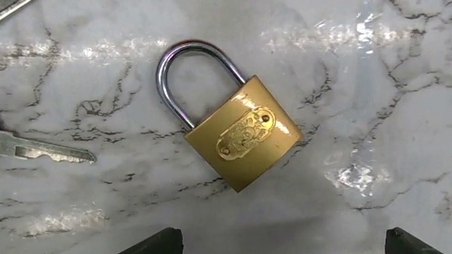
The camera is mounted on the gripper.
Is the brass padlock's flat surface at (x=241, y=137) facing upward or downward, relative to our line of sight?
Down
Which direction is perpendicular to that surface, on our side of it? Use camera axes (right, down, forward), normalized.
x=0.07, y=0.12, z=-0.99
